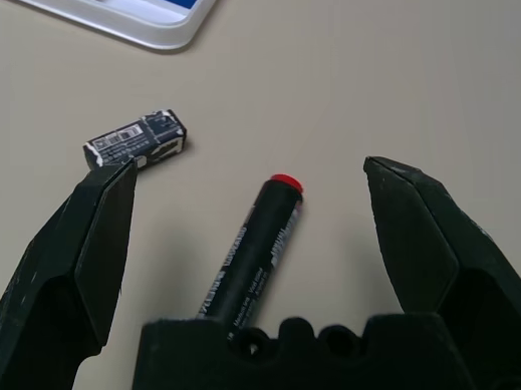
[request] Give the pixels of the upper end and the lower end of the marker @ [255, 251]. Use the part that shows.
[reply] [288, 176] and [218, 332]
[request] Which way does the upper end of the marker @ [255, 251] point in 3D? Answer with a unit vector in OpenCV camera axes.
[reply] [0.38, -0.77, 0.52]
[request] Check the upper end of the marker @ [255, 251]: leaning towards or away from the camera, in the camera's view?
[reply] Away from the camera.
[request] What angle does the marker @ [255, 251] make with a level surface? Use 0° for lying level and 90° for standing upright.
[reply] 0°.
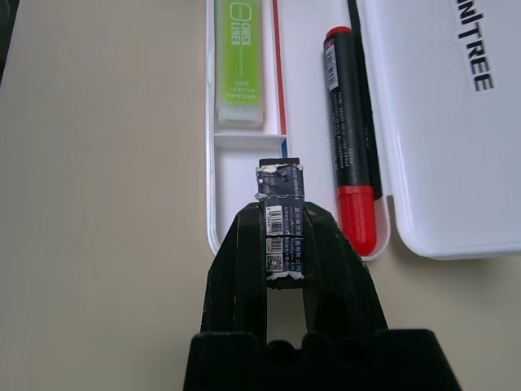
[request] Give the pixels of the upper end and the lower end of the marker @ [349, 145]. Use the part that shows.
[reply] [337, 27] and [361, 255]
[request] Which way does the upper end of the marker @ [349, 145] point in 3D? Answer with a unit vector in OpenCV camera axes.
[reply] [-0.04, -0.98, 0.19]
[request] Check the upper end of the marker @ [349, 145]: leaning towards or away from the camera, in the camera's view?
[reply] Away from the camera.
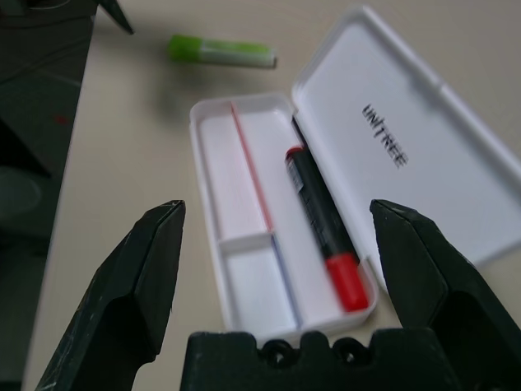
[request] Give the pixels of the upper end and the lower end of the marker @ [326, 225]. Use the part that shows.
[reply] [294, 147] and [360, 310]
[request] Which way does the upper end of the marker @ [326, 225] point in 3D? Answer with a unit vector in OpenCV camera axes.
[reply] [-0.24, -0.81, 0.53]
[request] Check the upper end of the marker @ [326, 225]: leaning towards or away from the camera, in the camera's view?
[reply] Away from the camera.
